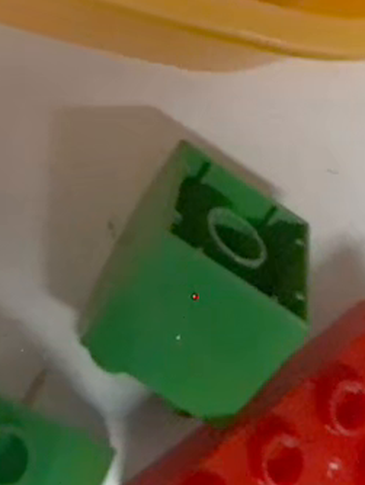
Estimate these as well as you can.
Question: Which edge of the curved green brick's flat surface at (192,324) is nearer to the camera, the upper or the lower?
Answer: Upper

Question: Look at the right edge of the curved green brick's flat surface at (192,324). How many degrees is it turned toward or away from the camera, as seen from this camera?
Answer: Toward by 5 deg

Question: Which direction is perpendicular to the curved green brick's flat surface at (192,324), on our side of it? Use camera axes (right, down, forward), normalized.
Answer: [-0.08, 0.54, -0.84]

